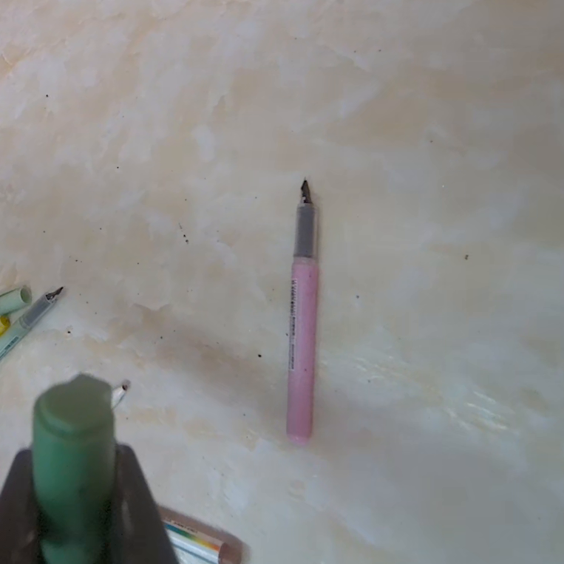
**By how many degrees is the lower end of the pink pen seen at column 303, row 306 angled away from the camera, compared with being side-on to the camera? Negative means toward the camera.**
-6

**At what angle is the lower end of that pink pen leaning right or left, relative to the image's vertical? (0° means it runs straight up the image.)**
2° left

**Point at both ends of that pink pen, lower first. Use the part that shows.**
column 299, row 444 and column 307, row 180

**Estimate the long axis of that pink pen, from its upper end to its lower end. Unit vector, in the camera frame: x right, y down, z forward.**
[-0.07, 0.99, -0.14]

